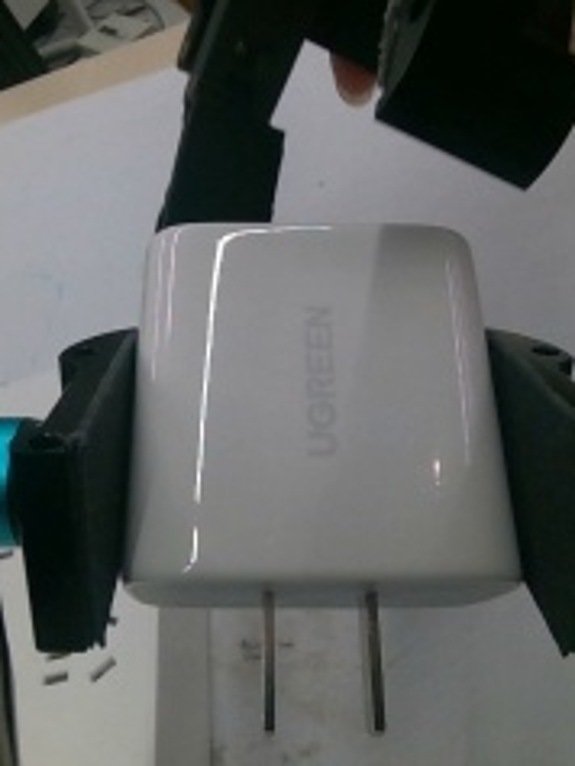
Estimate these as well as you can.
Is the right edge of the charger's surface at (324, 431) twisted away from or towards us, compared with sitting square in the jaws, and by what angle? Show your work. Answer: Normal (right, down, forward): [0.07, -0.42, -0.91]
Line between the fingertips: [1.00, 0.00, 0.06]
Result: away by 1°
